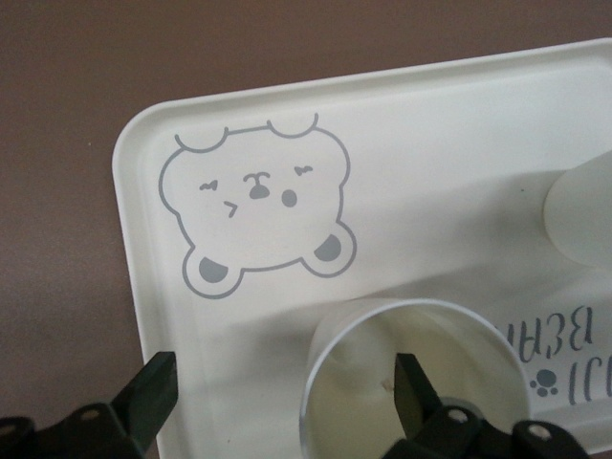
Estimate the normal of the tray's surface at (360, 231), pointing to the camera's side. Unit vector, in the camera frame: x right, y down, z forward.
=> [0.06, -0.07, -1.00]
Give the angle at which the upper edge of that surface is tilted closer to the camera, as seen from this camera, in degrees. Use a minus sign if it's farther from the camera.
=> -3
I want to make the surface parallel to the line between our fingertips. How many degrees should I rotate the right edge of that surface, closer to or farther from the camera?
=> turn it closer to the camera by 4 deg
